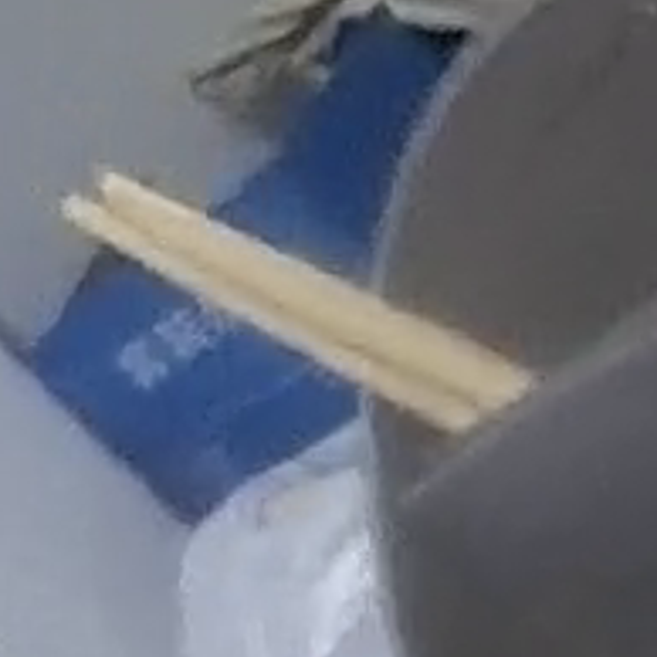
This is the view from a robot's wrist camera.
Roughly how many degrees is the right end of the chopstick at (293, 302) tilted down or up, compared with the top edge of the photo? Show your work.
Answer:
Ends: right (514, 415); left (73, 190)
Result: 27 deg down
